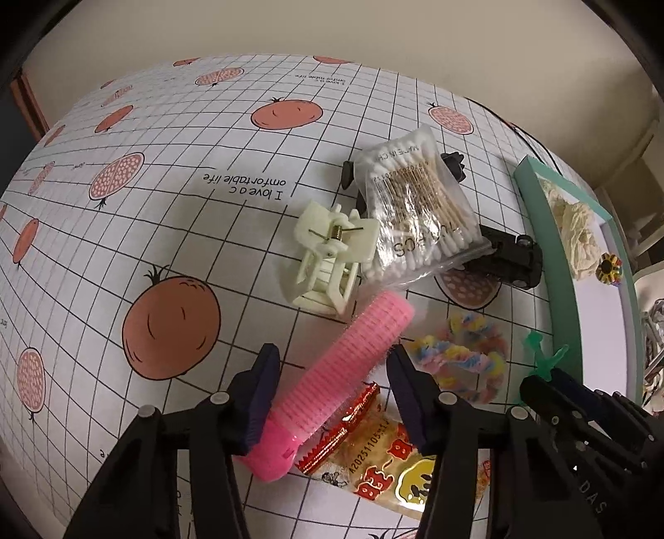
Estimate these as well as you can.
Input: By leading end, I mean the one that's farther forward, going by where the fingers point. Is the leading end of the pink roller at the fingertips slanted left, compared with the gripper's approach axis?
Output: No.
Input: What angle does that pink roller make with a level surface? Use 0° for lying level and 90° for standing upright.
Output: 2 degrees.
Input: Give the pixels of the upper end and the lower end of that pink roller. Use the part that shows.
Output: (x=401, y=296) and (x=248, y=469)
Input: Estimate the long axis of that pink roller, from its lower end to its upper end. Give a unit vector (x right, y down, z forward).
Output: (0.65, -0.64, 0.41)
